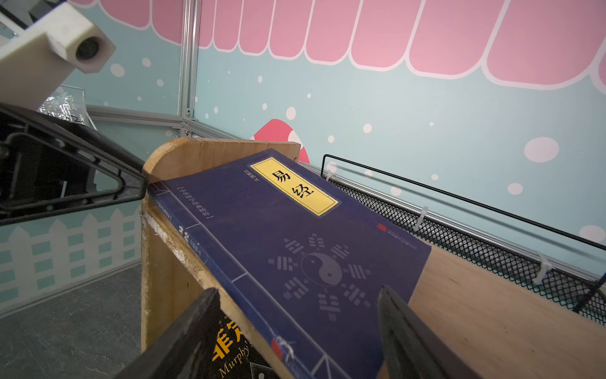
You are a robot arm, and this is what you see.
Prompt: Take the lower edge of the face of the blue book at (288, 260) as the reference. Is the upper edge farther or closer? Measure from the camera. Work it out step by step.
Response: Normal (right, down, forward): x=0.17, y=-0.86, z=-0.48
Result: farther

